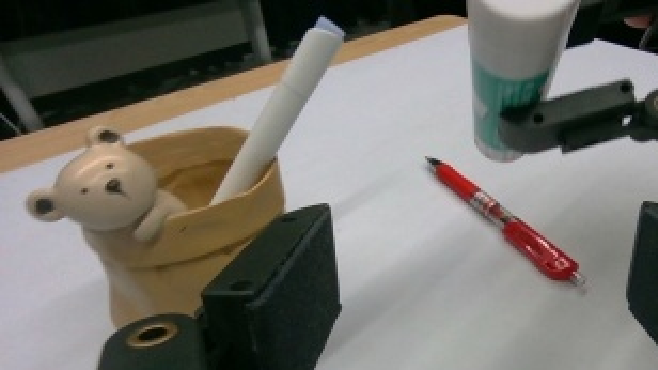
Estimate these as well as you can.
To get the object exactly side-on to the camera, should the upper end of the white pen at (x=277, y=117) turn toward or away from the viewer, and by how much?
Turn it 15 degrees away from the viewer.
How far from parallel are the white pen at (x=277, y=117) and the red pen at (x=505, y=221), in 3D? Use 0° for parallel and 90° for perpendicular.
86 degrees.
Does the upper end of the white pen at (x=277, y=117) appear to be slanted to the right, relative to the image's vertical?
Yes.
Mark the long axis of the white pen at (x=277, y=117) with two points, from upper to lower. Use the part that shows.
(x=333, y=23) and (x=223, y=209)
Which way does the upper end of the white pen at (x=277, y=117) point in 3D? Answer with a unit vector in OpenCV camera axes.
(0.52, -0.79, -0.31)
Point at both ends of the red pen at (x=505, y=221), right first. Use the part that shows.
(x=581, y=286) and (x=429, y=158)
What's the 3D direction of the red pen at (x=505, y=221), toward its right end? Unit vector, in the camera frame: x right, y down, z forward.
(0.38, 0.47, -0.80)
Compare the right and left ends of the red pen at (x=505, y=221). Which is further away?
The left end.
